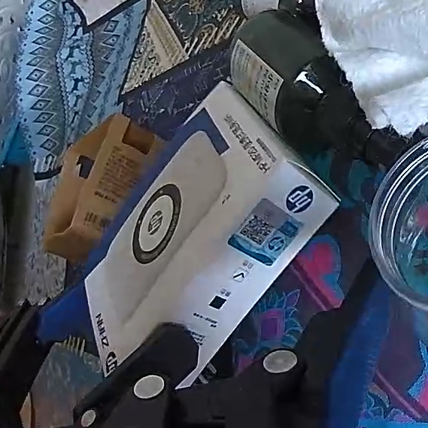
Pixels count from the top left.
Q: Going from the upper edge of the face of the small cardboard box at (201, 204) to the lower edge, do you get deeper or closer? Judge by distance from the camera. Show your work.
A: Normal (right, down, forward): x=-0.74, y=-0.33, z=-0.59
Result: closer
